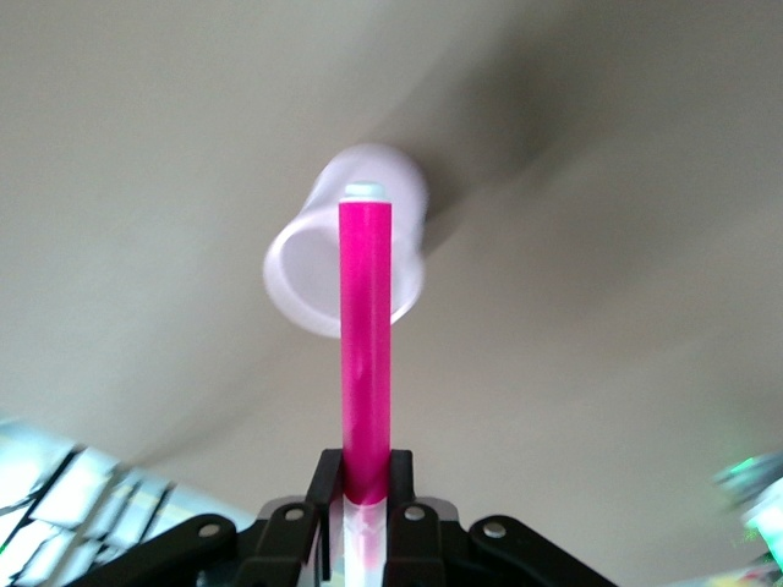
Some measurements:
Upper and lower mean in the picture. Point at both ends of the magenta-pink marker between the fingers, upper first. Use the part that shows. (x=366, y=182) and (x=366, y=504)
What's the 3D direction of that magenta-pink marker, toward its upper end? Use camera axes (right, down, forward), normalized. [0.02, -0.96, -0.29]
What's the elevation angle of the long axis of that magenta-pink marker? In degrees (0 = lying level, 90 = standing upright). 23 deg
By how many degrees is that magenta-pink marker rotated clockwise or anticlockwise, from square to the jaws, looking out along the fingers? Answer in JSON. {"direction": "clockwise", "degrees": 2}
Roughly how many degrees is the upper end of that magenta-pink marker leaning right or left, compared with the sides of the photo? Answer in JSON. {"direction": "none", "degrees": 0}
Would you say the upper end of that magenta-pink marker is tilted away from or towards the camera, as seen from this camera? towards
